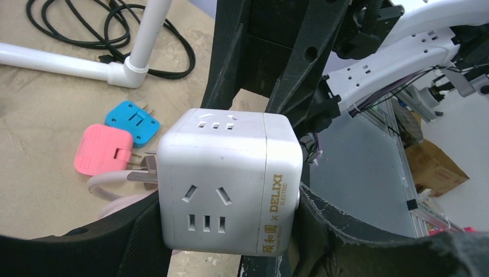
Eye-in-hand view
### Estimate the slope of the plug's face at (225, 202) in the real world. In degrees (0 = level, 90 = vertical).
60°.

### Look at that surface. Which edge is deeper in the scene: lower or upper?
Lower.

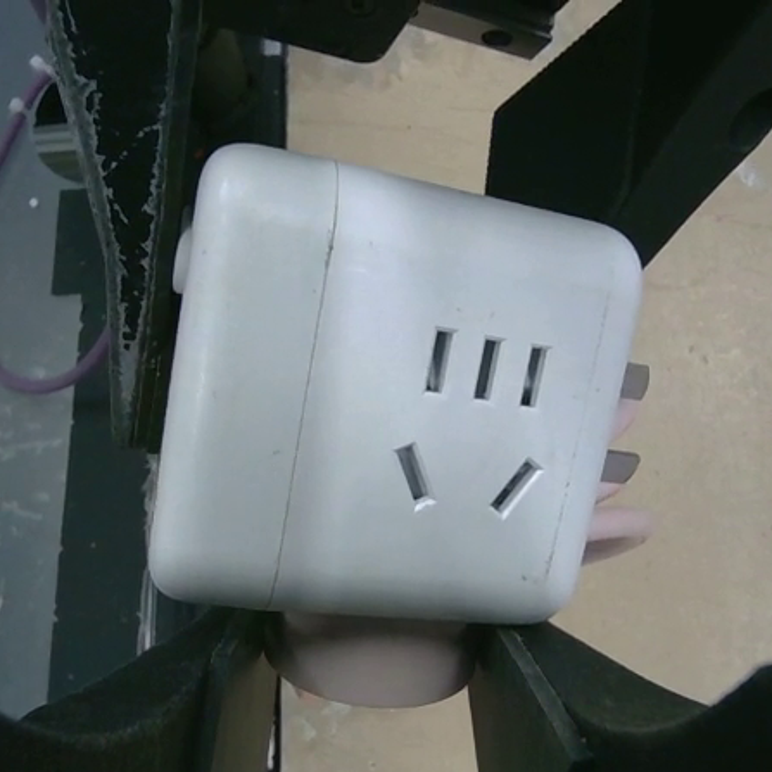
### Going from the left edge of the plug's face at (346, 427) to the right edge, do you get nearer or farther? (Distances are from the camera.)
Farther.

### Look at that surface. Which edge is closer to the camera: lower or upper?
Upper.

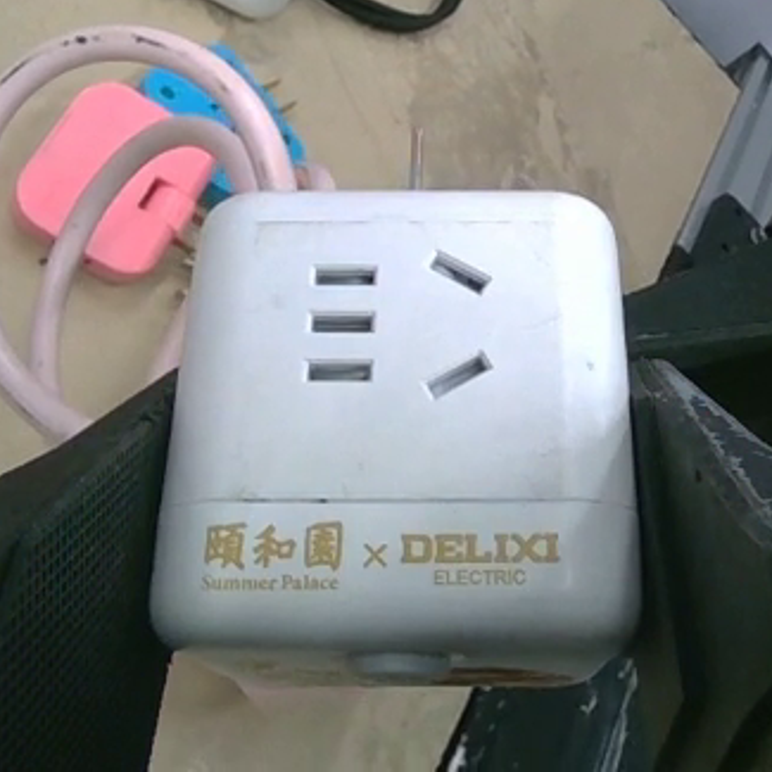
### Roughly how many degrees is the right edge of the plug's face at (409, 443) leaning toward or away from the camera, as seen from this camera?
Toward by 1°.

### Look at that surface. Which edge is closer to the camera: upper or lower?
Lower.

